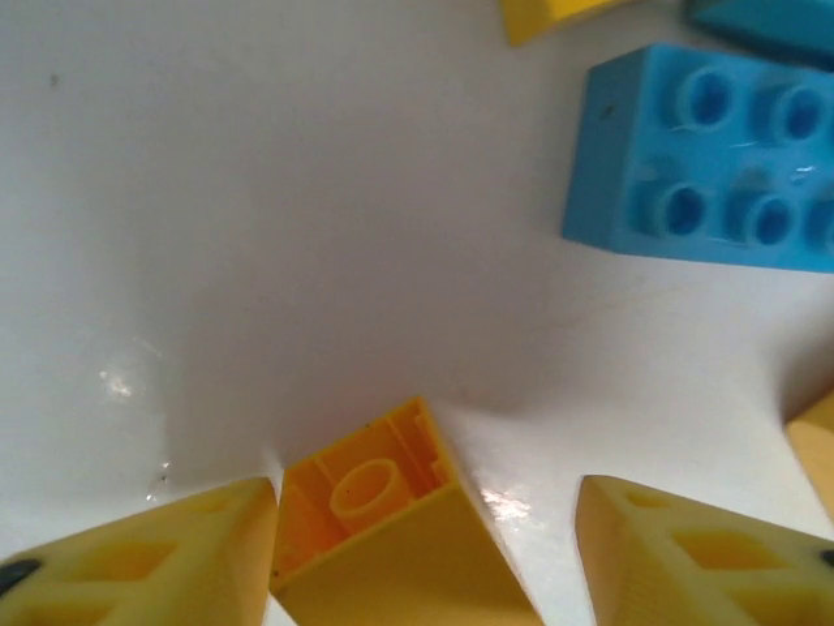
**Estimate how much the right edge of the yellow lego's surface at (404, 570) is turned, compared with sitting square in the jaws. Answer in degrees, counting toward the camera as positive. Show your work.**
Normal (right, down, forward): x=0.16, y=0.23, z=-0.96
Line between the fingertips: x=1.00, y=-0.02, z=-0.02
Result: -10

